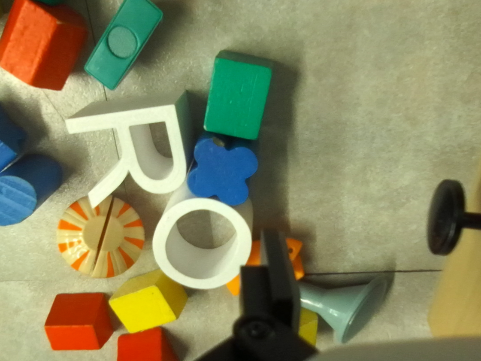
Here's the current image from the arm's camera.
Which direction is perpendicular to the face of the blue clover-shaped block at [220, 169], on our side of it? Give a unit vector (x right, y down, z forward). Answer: (-0.07, 0.37, -0.93)
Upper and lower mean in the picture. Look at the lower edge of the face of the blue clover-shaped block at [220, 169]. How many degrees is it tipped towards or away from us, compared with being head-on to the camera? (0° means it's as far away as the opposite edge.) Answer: 21° away
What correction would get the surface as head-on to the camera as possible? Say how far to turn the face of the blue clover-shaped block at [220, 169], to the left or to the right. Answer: turn it 7° right
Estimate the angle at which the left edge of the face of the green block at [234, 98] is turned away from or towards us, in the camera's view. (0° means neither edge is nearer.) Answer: 5° away
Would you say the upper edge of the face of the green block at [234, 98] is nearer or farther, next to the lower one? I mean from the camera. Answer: nearer
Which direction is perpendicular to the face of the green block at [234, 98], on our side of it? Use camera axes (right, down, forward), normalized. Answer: (-0.08, 0.35, -0.93)
